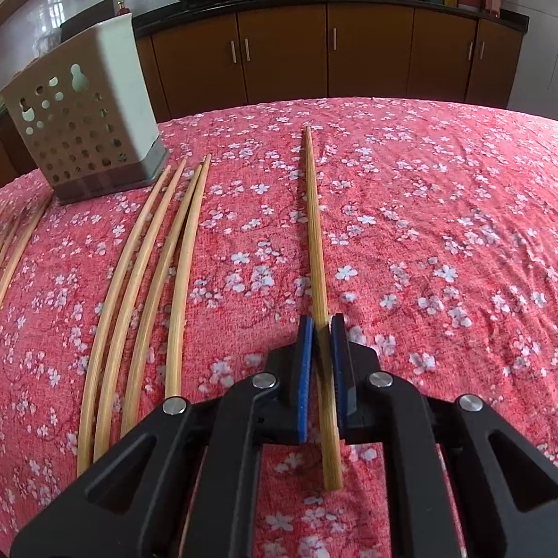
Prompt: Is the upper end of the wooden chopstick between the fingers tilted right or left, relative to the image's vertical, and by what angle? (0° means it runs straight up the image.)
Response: Left by 4 deg.

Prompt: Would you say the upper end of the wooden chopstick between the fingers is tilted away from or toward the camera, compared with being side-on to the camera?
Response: Away.

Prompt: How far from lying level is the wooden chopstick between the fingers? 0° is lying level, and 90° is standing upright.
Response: 0 deg.

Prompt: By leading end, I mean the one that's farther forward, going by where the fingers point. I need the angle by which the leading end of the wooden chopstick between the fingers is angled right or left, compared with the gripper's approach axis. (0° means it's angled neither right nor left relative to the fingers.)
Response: Left by 5 deg.

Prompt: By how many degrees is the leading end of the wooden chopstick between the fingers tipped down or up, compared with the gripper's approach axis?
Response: Up by 34 deg.

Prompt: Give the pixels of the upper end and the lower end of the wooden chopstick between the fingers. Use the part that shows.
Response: (307,126) and (334,490)

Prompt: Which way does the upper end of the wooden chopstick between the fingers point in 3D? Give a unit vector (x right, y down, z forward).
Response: (0.02, -0.81, 0.58)

